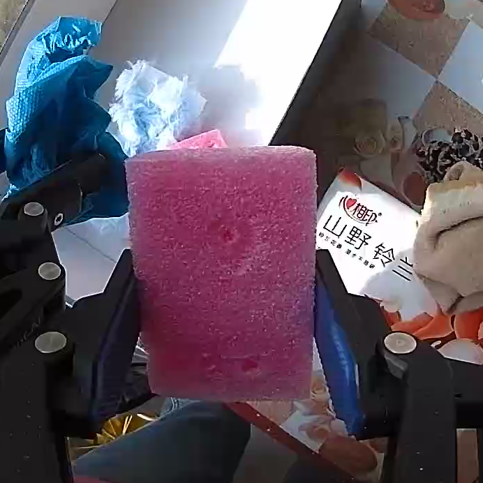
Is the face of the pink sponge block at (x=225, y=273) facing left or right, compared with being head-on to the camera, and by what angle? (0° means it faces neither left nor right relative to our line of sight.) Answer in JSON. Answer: {"direction": "left", "degrees": 4}
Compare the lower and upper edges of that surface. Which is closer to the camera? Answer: Upper.
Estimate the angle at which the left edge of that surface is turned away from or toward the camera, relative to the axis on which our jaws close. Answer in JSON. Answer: {"direction": "away", "degrees": 4}
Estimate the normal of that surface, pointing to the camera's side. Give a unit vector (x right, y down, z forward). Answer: x=-0.03, y=0.20, z=-0.98
